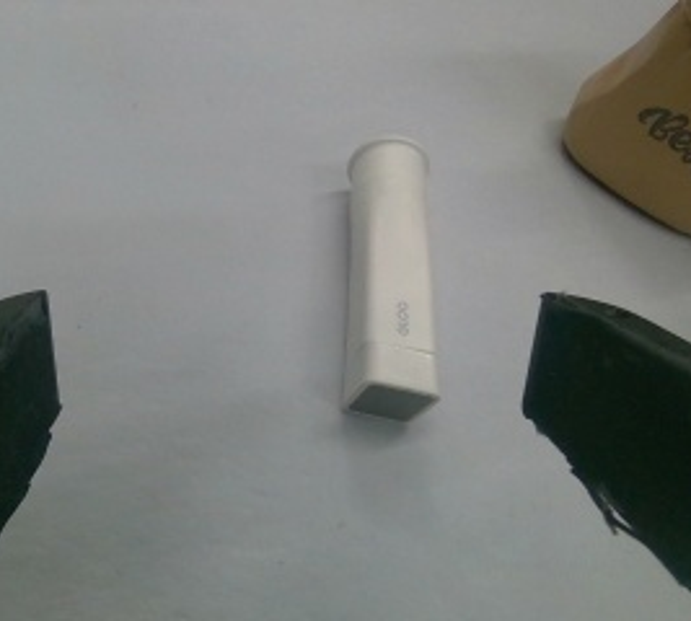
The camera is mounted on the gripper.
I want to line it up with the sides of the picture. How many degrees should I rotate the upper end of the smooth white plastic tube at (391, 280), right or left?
0°
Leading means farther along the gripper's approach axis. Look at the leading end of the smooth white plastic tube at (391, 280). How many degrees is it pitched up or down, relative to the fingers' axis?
39° up
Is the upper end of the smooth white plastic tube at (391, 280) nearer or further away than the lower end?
further away
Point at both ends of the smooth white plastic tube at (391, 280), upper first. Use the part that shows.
(390, 137) and (391, 419)
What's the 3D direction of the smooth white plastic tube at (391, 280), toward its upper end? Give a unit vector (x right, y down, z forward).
[0.04, -0.83, 0.56]
